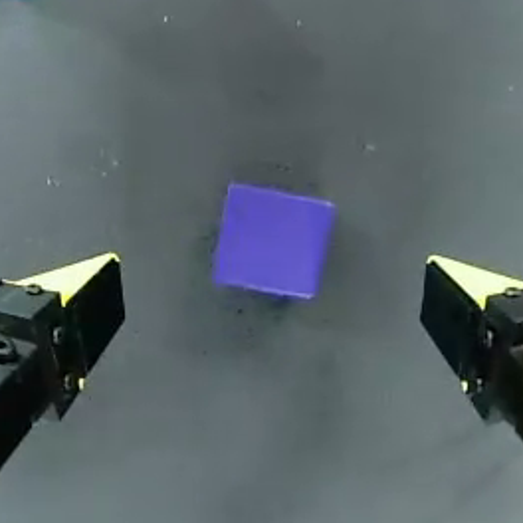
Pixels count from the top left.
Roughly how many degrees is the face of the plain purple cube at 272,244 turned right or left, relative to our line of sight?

1 degree left

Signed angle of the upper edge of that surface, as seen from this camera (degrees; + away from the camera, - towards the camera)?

-3

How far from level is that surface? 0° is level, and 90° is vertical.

1 degree

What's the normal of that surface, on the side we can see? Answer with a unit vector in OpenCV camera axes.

[-0.04, 0.09, -0.99]

